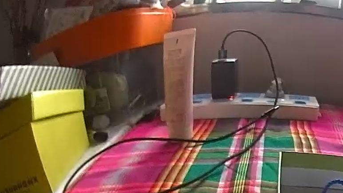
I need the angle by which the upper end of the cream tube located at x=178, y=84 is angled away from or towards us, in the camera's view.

Towards us by 5°.

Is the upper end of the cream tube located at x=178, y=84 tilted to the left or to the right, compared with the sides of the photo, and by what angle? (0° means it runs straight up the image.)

To the right by 2°.

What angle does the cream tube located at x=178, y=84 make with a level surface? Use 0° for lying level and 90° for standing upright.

84°.

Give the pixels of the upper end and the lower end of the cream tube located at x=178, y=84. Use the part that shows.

x=182, y=29 and x=179, y=139

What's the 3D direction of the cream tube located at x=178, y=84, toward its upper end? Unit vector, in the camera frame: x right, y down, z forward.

x=-0.06, y=-0.99, z=-0.12

